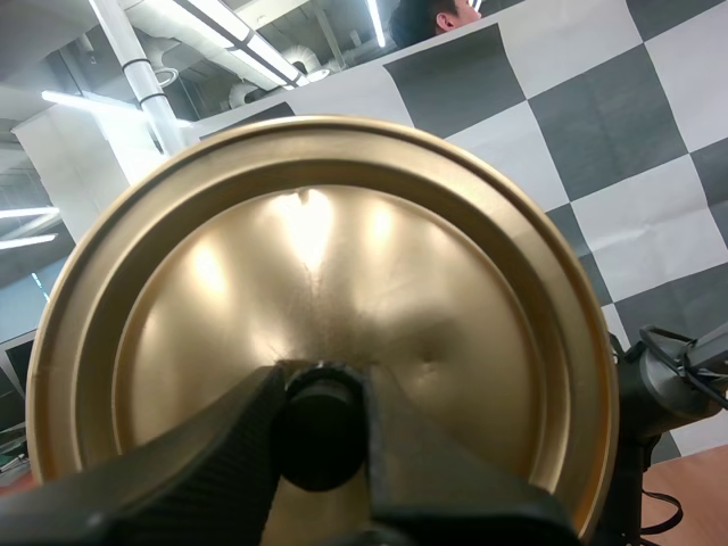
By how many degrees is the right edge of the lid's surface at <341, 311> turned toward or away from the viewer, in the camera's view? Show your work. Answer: Normal (right, down, forward): [-0.03, -0.03, -1.00]
Result: 4 deg toward the viewer
